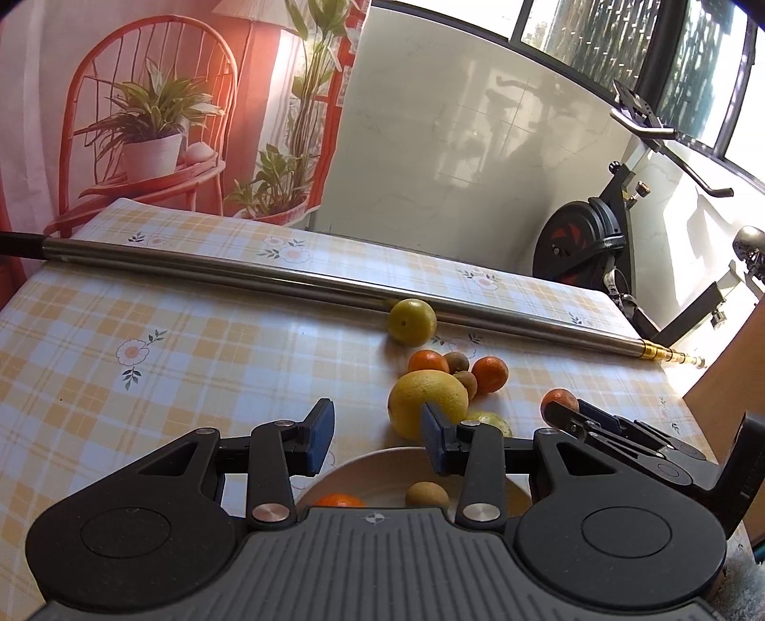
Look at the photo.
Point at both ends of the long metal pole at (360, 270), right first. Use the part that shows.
(673, 344) and (44, 227)

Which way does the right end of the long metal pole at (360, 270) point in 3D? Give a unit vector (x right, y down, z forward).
[0.97, 0.17, 0.19]

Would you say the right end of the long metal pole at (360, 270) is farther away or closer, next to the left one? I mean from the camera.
farther away

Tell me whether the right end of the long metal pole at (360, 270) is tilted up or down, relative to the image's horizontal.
down

